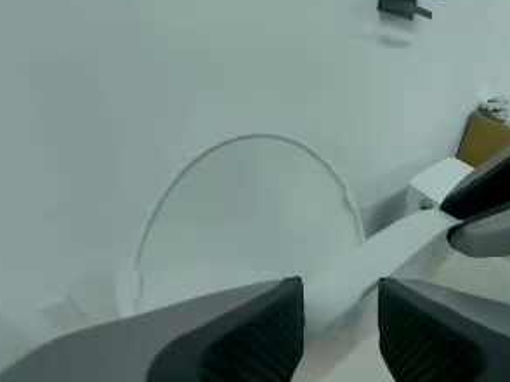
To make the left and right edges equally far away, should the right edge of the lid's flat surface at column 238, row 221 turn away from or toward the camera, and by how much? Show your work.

Normal (right, down, forward): [0.41, 0.34, -0.85]
Result: turn it 24 degrees toward the camera

